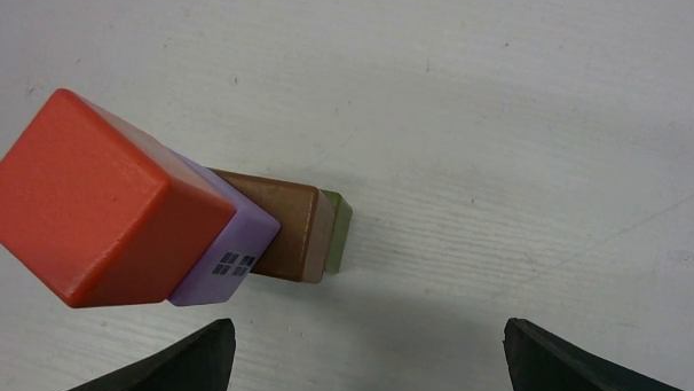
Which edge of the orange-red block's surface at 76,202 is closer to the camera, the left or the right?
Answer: right
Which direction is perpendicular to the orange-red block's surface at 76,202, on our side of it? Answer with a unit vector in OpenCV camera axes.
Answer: (-0.13, -0.21, -0.97)
